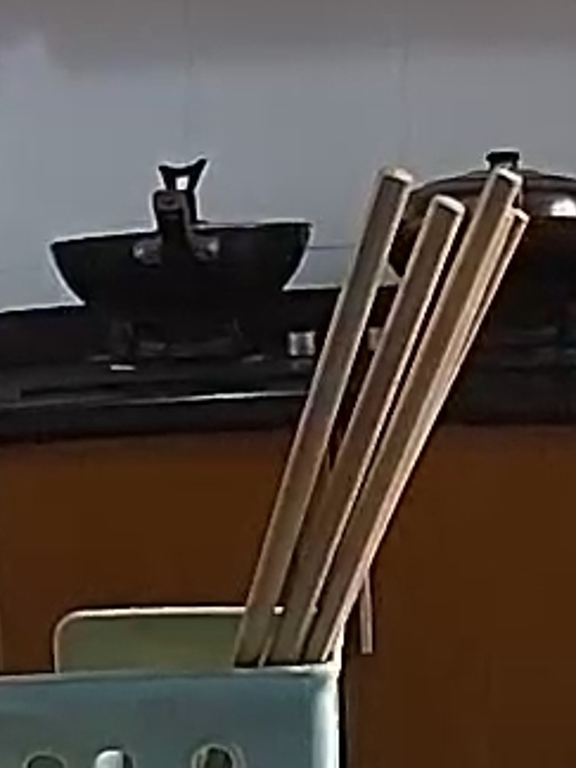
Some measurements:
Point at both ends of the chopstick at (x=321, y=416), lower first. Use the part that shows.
(x=244, y=665) and (x=401, y=169)
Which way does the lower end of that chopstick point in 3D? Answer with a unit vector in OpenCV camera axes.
(-0.25, 0.86, 0.44)
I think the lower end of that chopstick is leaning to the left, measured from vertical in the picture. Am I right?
yes
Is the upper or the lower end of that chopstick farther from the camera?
lower
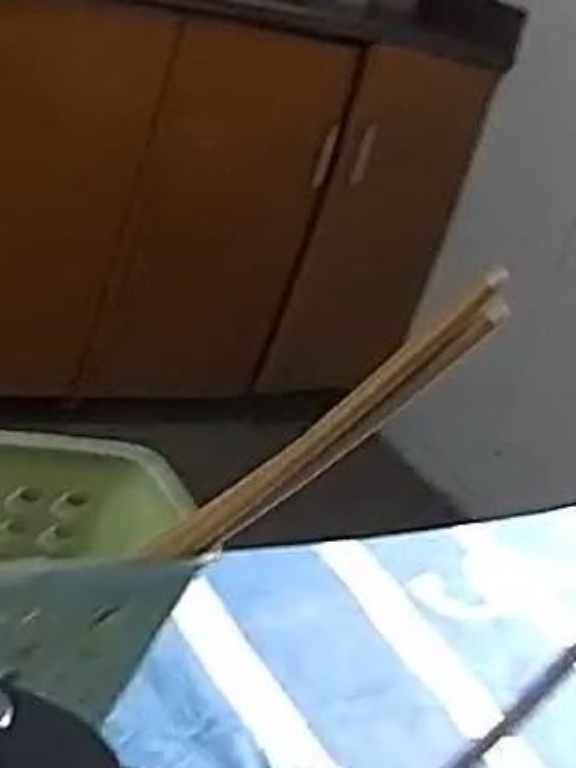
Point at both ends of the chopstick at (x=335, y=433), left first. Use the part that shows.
(x=147, y=573) and (x=512, y=282)
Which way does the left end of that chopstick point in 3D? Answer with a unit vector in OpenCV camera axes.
(-0.77, 0.60, 0.22)
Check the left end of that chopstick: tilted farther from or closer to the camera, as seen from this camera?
farther
